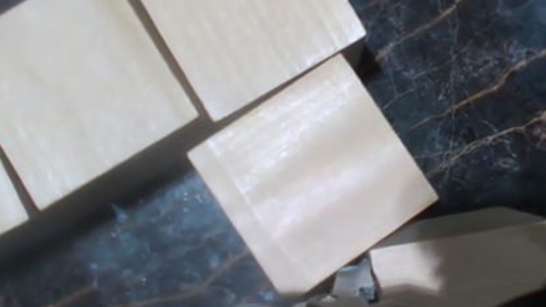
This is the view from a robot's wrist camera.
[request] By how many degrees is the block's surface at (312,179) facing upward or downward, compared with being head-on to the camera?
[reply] 0°.
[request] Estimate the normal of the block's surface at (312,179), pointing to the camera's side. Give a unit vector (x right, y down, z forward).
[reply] (-0.11, -0.05, -0.99)
